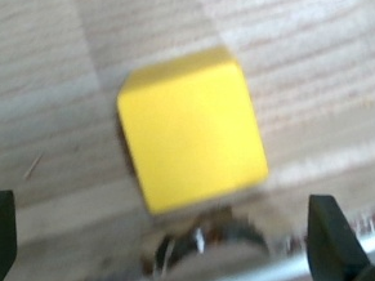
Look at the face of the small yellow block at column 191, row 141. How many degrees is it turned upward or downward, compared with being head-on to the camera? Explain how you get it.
Normal (right, down, forward): [0.02, 0.33, -0.94]
Result: downward by 19 degrees
